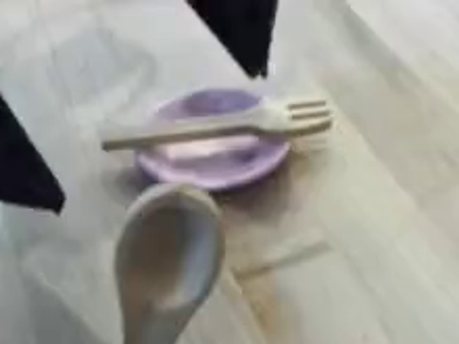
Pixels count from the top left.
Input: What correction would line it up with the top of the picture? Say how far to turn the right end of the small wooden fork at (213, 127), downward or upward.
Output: turn it 7° down
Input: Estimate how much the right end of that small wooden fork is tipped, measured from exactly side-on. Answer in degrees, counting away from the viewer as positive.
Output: 0
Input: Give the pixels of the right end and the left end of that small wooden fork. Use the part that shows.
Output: (330, 113) and (101, 140)
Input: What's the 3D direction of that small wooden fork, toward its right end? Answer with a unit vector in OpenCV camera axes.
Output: [1.00, -0.09, 0.02]
